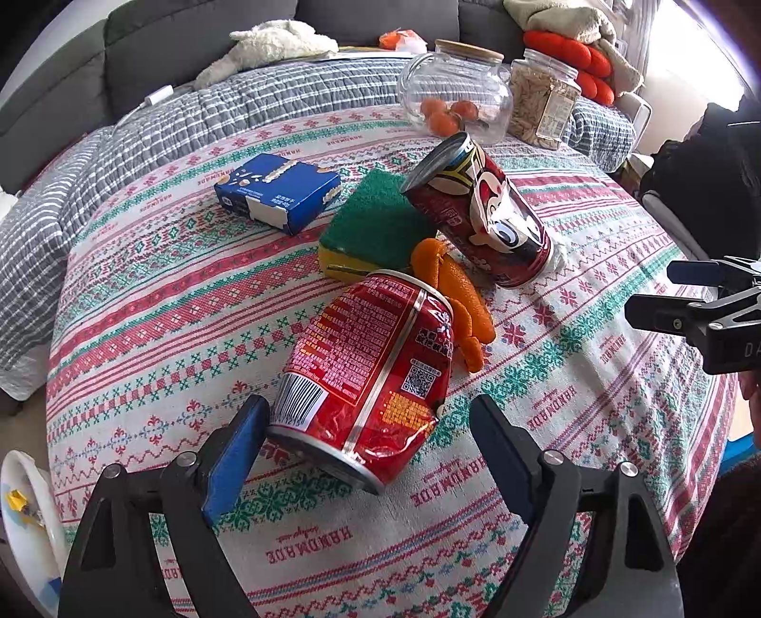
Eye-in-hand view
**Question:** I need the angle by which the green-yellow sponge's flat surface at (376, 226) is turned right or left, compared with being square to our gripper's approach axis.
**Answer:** 1 deg right

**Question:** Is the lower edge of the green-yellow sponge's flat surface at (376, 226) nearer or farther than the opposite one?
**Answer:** nearer

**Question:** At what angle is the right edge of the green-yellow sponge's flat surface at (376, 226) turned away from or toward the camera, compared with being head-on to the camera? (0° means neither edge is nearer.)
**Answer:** 3 deg away

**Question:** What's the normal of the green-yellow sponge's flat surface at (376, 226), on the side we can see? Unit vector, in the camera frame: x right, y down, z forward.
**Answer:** (0.05, -0.52, -0.85)

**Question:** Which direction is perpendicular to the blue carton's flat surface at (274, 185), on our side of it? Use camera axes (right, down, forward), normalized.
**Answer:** (0.06, -0.55, -0.83)

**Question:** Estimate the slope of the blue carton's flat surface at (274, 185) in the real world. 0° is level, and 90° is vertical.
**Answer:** 1 deg

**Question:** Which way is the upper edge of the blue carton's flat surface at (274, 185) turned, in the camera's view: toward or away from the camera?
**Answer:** away

